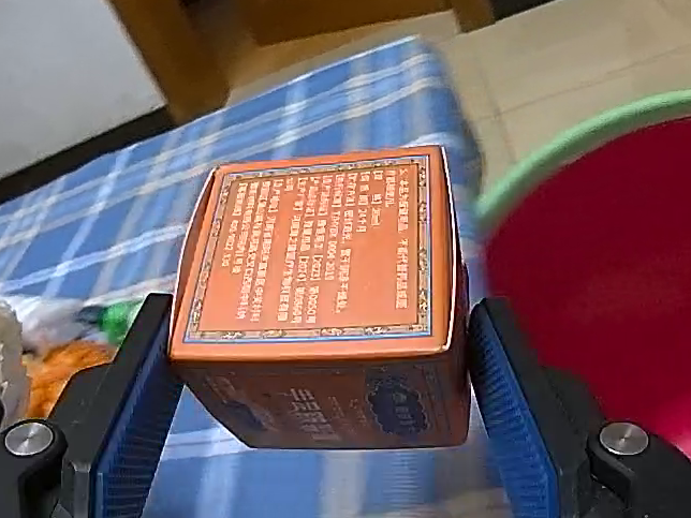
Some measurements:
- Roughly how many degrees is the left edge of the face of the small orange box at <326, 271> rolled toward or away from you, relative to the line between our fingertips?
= 13° away from me
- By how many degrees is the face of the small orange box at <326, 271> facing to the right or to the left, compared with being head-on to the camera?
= 15° to the left
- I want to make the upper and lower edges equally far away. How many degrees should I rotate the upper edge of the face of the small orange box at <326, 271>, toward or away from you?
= turn it 33° toward me
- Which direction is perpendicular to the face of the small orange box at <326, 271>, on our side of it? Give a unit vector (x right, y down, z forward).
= x=-0.21, y=-0.54, z=-0.82
